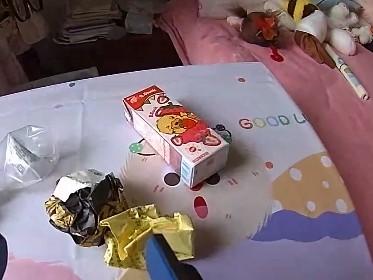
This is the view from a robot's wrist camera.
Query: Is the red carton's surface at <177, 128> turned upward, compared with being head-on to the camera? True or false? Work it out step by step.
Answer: Normal (right, down, forward): [0.02, -0.70, -0.71]
Result: True.
